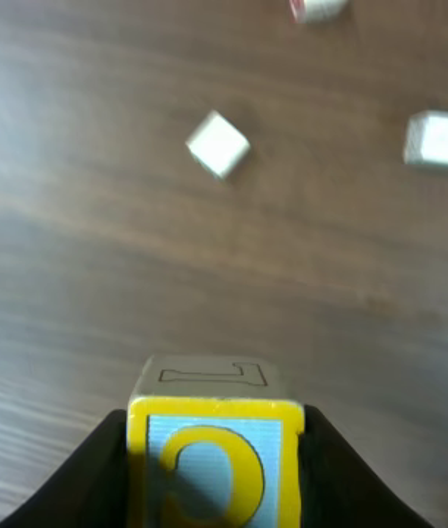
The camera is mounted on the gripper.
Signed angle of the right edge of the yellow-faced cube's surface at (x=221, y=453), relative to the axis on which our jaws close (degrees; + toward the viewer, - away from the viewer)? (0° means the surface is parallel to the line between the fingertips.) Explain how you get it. Normal (right, down, forward): (0.01, 0.10, -0.99)
Line between the fingertips: (1.00, 0.01, 0.02)
Result: 1
